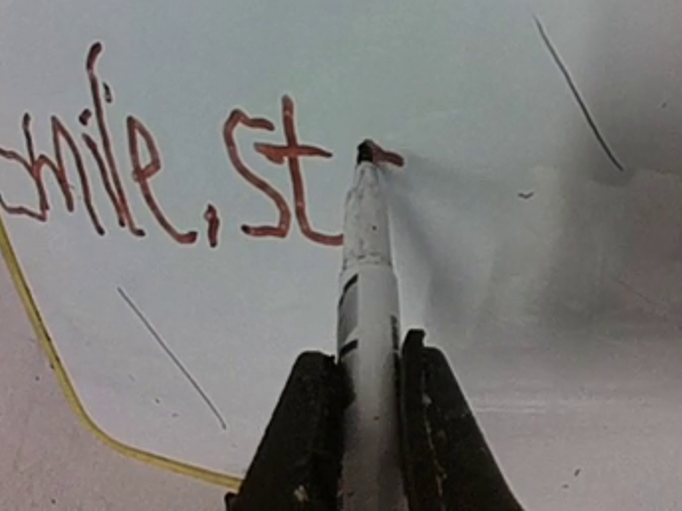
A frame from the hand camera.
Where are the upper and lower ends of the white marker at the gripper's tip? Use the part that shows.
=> [365, 141] and [372, 510]
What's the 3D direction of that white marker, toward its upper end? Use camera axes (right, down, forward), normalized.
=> (0.02, -0.54, 0.84)
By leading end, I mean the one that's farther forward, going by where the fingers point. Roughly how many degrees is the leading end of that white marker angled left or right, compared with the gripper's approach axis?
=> 0°
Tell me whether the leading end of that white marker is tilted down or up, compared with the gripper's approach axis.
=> Down
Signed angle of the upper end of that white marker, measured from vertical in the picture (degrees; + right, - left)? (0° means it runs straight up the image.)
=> -1
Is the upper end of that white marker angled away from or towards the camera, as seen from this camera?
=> Away
